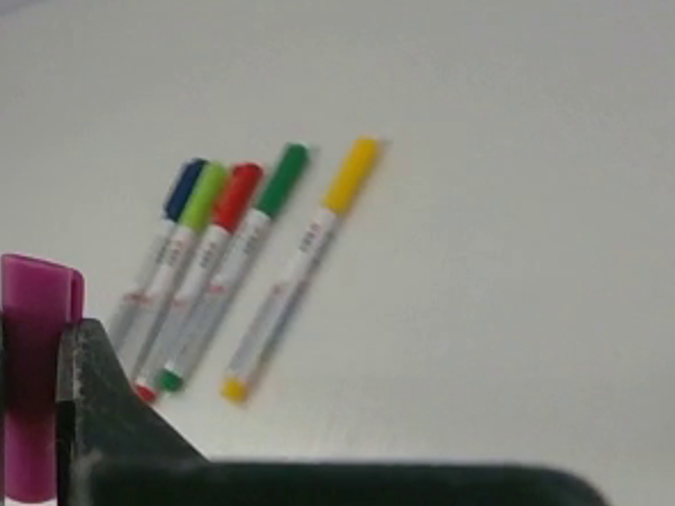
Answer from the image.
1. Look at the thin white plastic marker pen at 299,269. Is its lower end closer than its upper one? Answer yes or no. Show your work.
Ends: lower 227,398; upper 372,138
Axis, upper to lower (right, down, forward): (-0.44, 0.84, -0.32)
Result: yes
